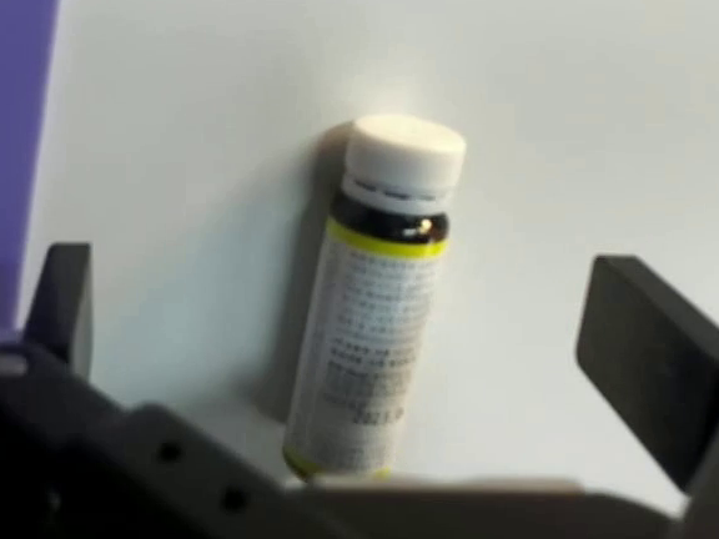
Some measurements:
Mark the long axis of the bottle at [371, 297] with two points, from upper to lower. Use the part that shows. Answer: [407, 116] and [333, 485]
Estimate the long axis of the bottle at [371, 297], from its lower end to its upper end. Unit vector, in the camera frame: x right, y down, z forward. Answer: (0.19, -0.92, -0.34)
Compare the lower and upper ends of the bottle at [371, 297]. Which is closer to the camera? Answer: upper
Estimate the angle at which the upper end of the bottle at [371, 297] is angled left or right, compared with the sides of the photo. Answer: right by 11°
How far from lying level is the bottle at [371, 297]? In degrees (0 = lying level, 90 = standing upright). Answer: 3°
